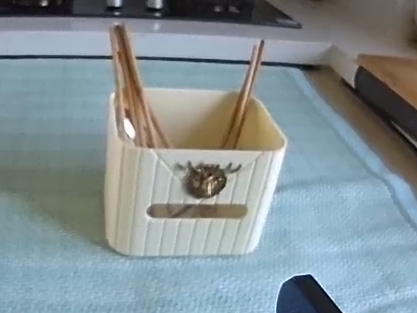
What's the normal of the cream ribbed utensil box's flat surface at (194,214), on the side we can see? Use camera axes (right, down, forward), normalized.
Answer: x=0.21, y=0.54, z=-0.82
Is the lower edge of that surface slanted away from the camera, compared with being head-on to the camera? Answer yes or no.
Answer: Yes.
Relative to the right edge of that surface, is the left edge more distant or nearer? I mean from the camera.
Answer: Nearer.
